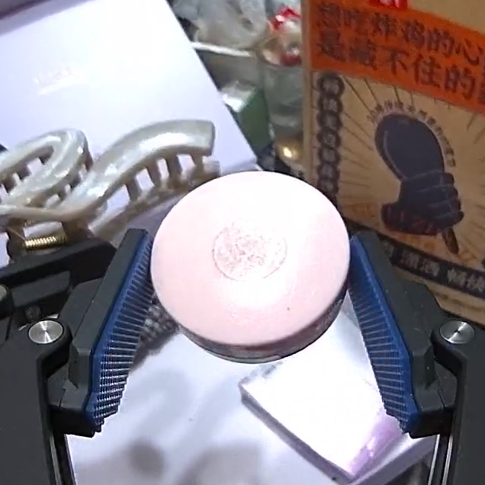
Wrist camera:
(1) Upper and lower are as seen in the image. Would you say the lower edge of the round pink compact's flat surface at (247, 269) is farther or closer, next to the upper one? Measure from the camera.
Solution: closer
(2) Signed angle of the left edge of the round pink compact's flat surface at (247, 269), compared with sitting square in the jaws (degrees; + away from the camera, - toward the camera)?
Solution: 5
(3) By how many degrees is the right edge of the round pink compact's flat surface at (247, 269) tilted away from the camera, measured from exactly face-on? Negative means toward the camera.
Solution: -6
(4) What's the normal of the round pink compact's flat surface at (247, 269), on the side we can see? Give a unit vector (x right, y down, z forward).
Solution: x=-0.11, y=-0.46, z=-0.88
